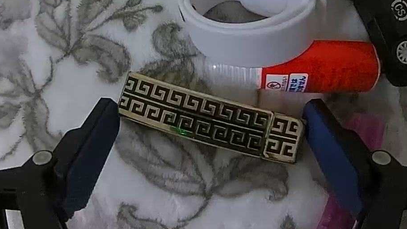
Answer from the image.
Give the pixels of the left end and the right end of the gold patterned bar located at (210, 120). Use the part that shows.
(121, 91) and (300, 143)
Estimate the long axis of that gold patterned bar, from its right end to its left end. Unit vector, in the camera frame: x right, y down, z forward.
[-0.96, -0.28, 0.06]
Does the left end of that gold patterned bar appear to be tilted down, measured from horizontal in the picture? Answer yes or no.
no
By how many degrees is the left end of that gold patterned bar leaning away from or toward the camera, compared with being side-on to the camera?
2 degrees away
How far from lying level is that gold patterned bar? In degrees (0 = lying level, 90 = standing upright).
1 degree
